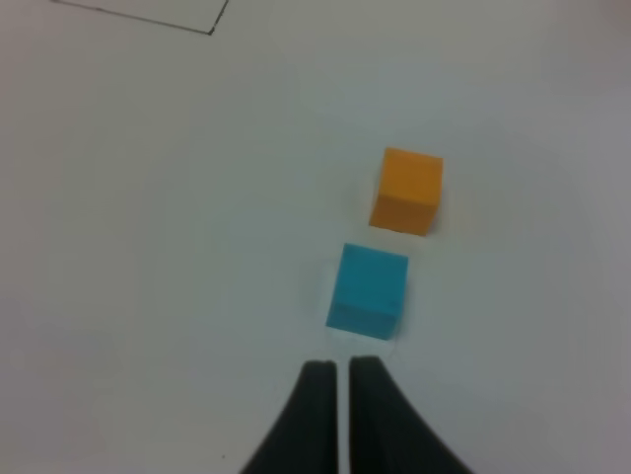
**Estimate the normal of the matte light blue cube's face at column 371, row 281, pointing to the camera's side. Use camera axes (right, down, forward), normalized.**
(0.11, -0.45, -0.89)

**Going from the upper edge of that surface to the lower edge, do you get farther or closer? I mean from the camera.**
closer

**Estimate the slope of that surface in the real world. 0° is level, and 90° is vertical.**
8°

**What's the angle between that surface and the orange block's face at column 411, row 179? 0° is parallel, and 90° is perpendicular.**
4°

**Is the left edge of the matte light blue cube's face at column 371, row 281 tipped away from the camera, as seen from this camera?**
no

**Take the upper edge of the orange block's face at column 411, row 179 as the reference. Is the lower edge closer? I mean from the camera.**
yes

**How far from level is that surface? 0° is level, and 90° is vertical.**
6°

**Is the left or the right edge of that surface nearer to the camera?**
left

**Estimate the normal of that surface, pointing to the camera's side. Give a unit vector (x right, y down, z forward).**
(0.16, -0.48, -0.86)

